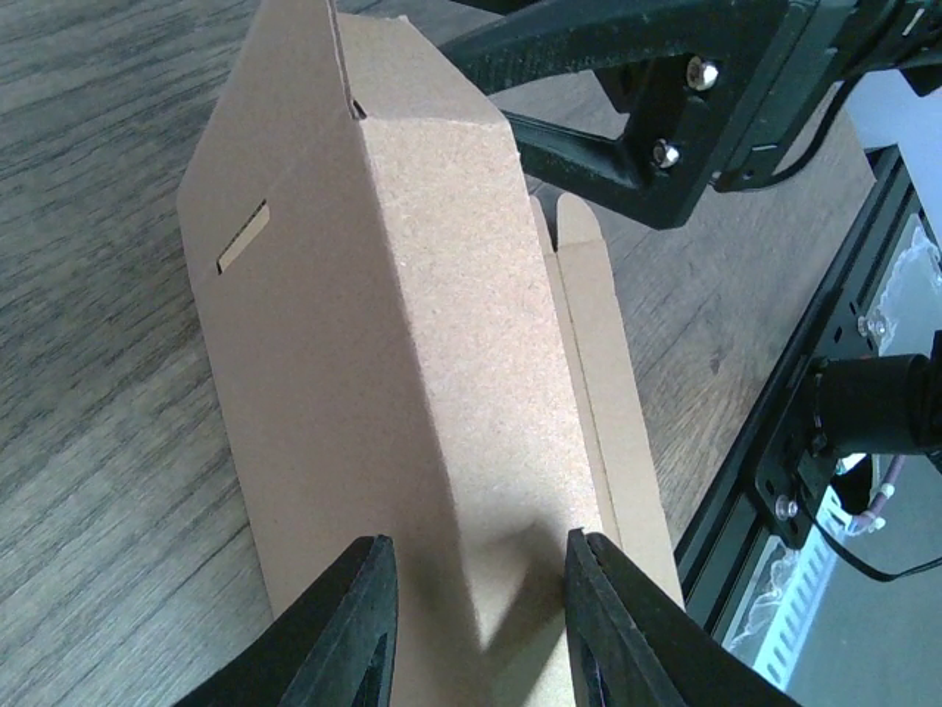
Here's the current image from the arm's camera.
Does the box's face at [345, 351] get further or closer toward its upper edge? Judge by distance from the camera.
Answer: closer
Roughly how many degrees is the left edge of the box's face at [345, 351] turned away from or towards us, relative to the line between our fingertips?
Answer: away by 51 deg
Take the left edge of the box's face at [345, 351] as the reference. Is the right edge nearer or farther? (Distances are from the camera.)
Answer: nearer
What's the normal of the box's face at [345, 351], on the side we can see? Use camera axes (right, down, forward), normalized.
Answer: x=-0.79, y=0.19, z=-0.59
